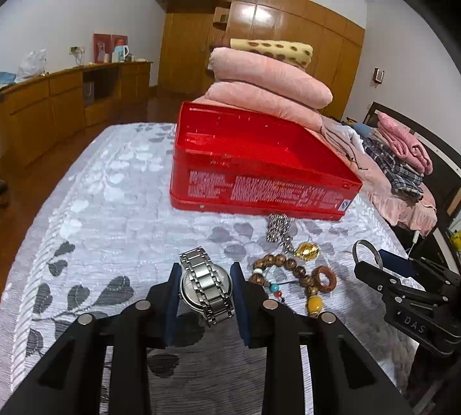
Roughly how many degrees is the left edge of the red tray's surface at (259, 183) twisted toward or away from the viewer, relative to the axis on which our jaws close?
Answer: Toward the viewer by 4 degrees.
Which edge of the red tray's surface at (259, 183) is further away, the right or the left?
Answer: The right edge.
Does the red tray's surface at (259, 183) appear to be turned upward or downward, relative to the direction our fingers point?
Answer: Downward.
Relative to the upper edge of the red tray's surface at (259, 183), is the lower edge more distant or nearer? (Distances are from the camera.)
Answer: More distant.
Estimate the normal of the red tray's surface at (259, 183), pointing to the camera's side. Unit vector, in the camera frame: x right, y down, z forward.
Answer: x=0.16, y=0.66, z=-0.73
